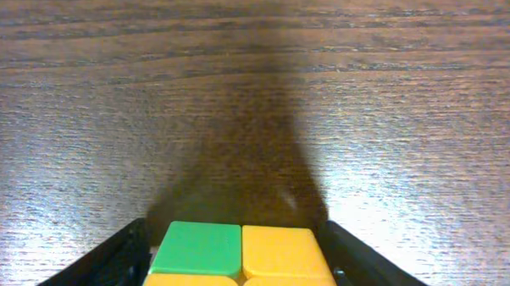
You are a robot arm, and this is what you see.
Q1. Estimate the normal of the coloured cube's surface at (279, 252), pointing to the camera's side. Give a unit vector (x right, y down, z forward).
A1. [0.11, -0.97, -0.21]

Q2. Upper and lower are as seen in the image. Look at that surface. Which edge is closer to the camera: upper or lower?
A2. The lower edge

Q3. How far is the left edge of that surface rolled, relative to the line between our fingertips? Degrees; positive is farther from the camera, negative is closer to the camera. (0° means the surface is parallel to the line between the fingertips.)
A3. -5

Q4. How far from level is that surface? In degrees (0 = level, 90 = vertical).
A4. 87°

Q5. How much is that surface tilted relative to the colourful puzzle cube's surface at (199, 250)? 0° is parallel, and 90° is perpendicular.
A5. 2°

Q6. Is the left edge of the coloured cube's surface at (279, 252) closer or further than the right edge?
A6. Closer

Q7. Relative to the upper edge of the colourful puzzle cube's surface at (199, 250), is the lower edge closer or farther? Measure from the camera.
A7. Closer

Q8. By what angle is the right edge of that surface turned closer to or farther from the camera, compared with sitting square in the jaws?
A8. Farther from the camera by 3°

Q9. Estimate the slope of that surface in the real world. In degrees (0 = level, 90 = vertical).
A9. 87°

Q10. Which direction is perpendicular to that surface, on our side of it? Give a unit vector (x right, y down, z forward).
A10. [0.07, -0.97, -0.22]

